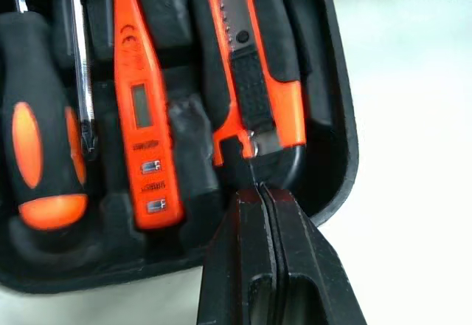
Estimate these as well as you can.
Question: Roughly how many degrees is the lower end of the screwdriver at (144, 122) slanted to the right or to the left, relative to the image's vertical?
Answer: 8° right.

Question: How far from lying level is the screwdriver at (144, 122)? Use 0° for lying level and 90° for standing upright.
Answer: 0°.

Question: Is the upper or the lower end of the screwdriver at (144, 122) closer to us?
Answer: Lower.

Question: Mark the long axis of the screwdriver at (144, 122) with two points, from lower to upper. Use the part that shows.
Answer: (160, 227) and (127, 0)

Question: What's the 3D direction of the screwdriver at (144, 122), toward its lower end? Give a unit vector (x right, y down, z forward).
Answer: (0.19, 0.96, -0.19)

